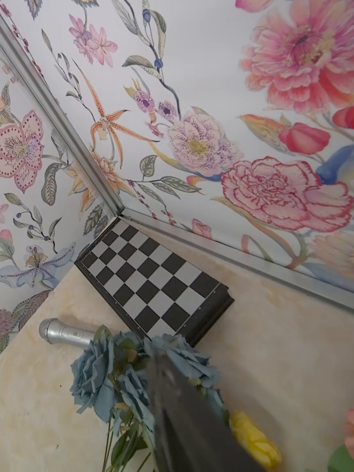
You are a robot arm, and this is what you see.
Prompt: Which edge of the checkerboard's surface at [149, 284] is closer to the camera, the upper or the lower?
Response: lower

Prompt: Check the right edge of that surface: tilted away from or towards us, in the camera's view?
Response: towards

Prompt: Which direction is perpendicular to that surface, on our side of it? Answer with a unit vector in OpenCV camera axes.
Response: x=-0.34, y=-0.60, z=-0.72

